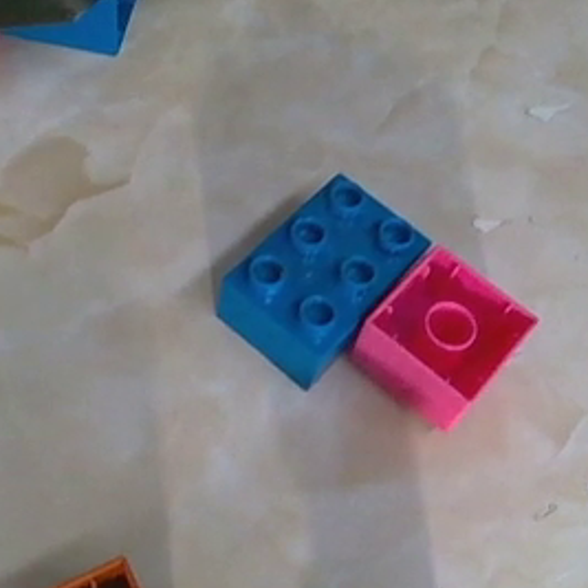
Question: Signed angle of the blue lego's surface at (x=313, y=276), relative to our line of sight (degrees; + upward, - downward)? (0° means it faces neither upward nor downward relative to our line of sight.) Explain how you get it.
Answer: Normal (right, down, forward): [0.14, -0.51, -0.85]
Result: 32

